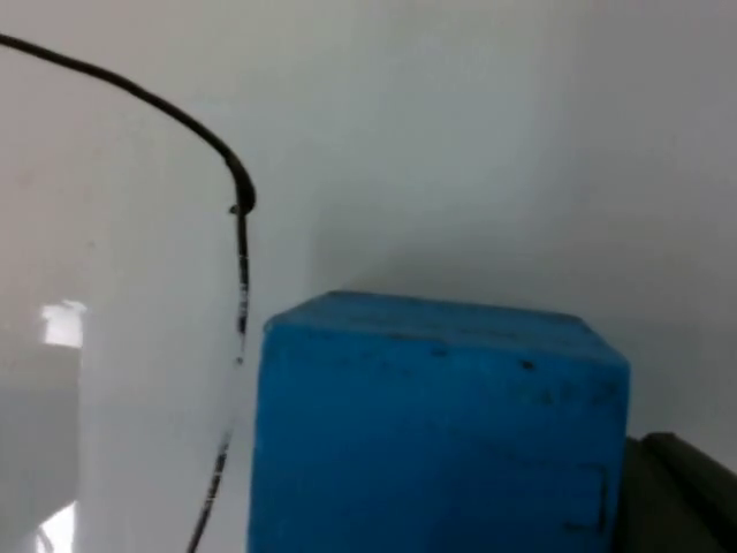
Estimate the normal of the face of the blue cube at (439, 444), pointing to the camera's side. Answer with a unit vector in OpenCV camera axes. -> [-0.15, 0.04, -0.99]
